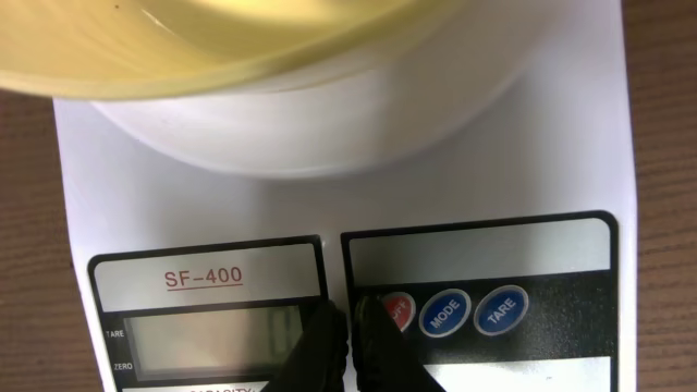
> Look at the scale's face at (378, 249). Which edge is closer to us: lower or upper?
upper
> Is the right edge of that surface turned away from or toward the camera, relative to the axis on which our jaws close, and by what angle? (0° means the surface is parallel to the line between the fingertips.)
5 deg toward
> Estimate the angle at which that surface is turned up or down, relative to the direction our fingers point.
19 deg up
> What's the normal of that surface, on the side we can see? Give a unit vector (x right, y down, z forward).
[-0.09, 0.13, -0.99]
